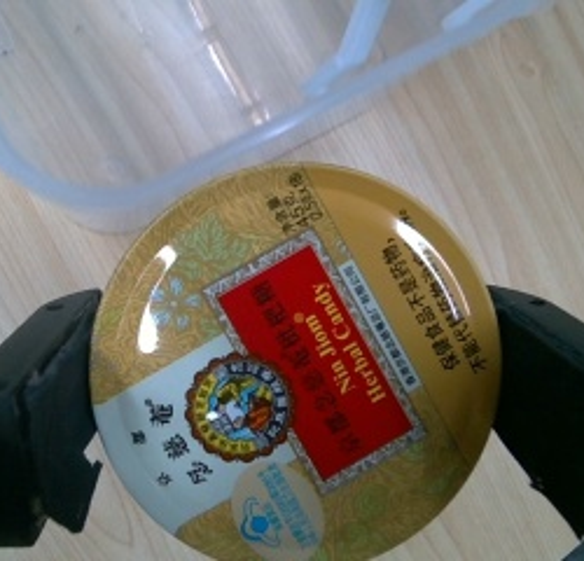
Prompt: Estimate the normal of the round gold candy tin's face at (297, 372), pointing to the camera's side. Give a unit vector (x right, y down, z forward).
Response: (0.12, 0.04, -0.99)

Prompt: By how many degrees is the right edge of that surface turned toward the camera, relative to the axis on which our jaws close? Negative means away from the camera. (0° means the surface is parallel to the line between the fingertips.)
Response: -2

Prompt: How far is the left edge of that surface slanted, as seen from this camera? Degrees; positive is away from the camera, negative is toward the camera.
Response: -8

